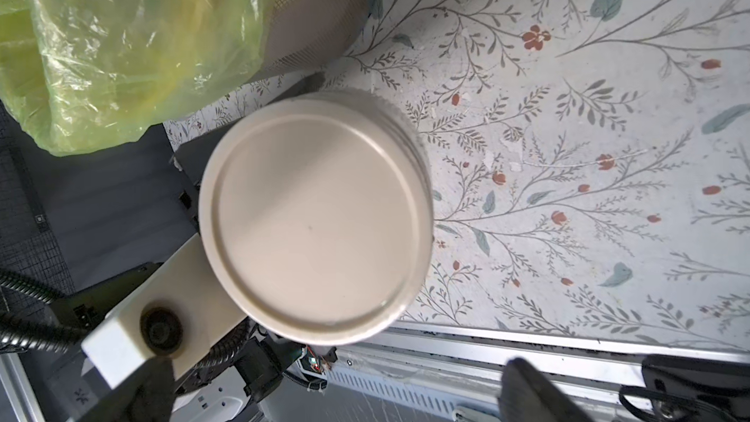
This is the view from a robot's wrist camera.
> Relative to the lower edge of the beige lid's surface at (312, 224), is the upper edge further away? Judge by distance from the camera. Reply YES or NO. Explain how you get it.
Normal (right, down, forward): x=-0.17, y=0.34, z=-0.92
Result: NO
